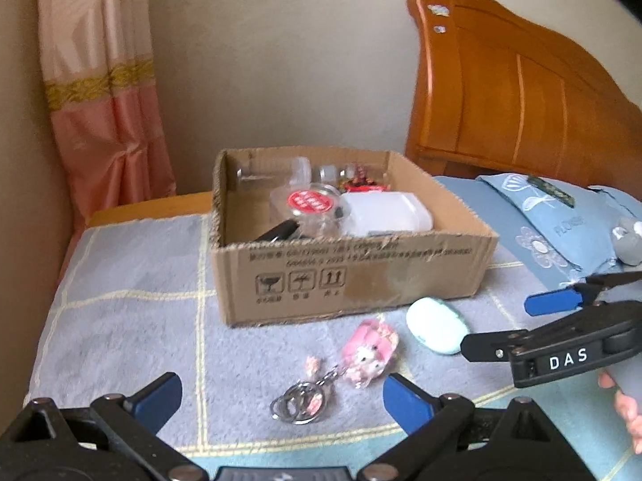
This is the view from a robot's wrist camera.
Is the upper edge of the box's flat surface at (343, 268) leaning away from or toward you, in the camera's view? Toward.
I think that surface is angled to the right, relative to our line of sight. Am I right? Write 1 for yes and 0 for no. 1
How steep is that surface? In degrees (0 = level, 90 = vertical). 87 deg.
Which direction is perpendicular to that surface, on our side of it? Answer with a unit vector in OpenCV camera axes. [0.26, 0.53, -0.81]
